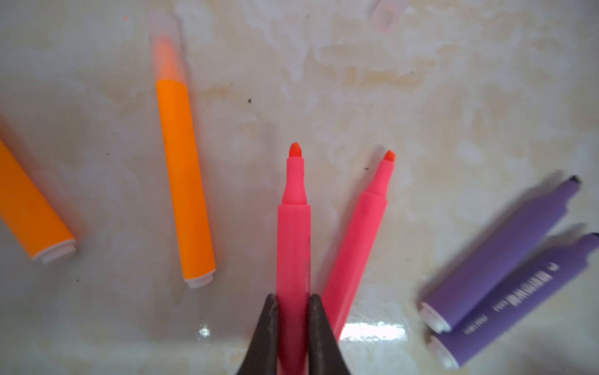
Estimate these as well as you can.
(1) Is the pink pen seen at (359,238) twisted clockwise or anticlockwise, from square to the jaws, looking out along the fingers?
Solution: clockwise
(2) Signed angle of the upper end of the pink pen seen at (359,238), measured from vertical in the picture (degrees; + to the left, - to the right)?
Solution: -20
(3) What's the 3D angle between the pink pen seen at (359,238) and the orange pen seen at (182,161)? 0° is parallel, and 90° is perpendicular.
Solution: 35 degrees
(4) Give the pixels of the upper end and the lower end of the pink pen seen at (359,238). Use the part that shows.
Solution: (391,151) and (325,332)
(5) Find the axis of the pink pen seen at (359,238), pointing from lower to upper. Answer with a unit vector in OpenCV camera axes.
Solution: (0.39, -0.91, 0.11)
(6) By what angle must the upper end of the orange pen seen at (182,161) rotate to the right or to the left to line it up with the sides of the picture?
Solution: turn it 9 degrees right
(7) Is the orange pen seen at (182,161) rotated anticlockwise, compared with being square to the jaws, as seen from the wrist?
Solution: yes
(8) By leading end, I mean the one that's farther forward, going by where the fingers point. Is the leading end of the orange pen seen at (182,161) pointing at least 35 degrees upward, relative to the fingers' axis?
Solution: yes
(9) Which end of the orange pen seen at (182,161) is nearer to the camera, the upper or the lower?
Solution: lower
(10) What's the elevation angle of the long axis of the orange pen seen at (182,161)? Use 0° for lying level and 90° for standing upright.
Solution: 2 degrees
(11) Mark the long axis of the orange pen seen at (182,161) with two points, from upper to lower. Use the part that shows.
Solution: (160,11) and (201,286)
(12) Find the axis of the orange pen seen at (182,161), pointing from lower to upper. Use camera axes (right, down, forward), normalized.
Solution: (-0.20, -0.98, 0.07)
